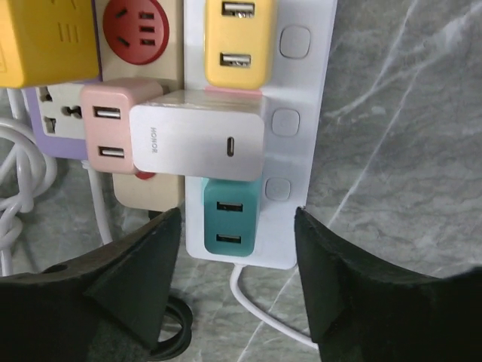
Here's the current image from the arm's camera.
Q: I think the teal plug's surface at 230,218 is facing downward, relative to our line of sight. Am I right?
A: yes
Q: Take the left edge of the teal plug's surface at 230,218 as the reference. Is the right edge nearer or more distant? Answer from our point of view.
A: nearer
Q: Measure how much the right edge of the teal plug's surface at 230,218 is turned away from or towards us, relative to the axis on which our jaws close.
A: 5° towards us
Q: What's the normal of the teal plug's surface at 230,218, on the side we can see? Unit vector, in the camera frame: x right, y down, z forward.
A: (-0.11, 0.35, -0.93)
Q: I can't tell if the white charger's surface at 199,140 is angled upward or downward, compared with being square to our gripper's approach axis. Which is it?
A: upward
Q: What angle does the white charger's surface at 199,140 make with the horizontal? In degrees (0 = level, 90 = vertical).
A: 1°
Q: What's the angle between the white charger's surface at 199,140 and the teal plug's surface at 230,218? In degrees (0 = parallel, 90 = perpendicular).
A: 1°
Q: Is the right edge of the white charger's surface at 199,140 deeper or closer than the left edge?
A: closer
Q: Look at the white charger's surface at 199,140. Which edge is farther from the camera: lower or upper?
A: the lower edge
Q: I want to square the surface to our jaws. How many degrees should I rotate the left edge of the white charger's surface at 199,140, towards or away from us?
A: turn it 5° towards us
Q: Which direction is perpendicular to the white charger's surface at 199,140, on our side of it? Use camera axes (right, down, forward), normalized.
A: (-0.12, 0.37, -0.92)
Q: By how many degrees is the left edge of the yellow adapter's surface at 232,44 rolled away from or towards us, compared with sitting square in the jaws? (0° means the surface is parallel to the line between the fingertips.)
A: 2° away from us
